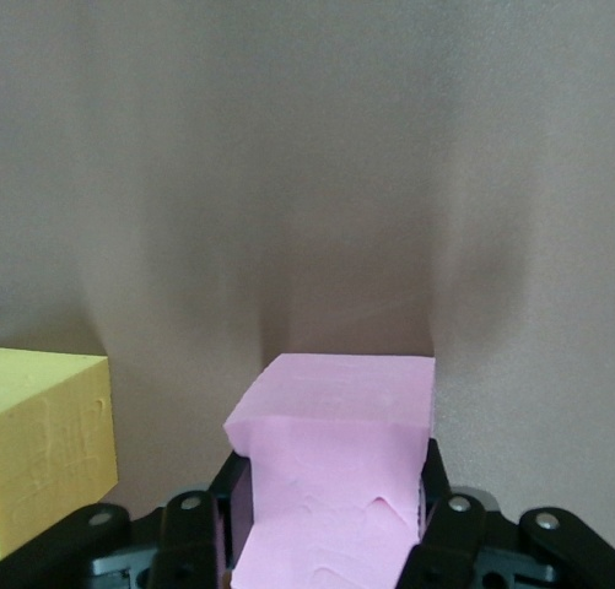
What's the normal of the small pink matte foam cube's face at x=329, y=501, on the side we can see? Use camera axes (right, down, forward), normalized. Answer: x=-0.20, y=0.17, z=-0.97
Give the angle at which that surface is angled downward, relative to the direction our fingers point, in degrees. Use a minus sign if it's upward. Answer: 5
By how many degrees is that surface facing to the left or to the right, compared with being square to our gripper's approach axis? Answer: 4 deg to the left
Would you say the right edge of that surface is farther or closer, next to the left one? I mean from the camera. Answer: Closer
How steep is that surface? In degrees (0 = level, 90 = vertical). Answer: 2 deg
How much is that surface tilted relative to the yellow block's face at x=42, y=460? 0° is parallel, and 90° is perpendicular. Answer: 88 deg
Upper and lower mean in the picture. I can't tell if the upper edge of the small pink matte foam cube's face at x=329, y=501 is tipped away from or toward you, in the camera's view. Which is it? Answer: Toward me
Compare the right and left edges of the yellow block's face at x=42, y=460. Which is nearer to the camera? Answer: The left edge
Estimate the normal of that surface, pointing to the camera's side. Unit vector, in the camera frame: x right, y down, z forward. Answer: x=0.97, y=0.05, z=-0.22
